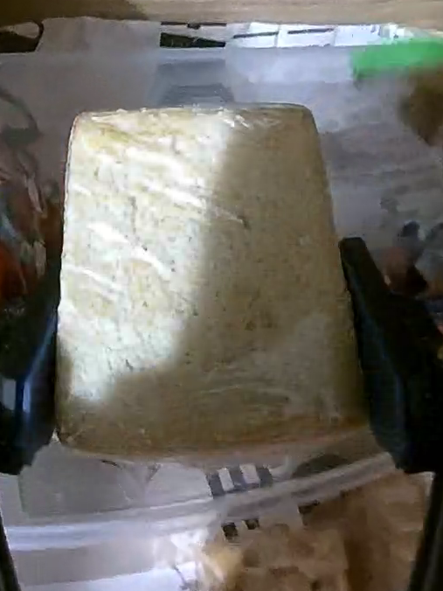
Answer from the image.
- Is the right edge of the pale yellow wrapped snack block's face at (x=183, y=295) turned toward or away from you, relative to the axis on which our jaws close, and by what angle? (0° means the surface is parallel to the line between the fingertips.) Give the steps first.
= Normal (right, down, forward): x=0.13, y=-0.31, z=-0.94
Line between the fingertips: x=1.00, y=0.00, z=0.03
Result: away from me by 6°
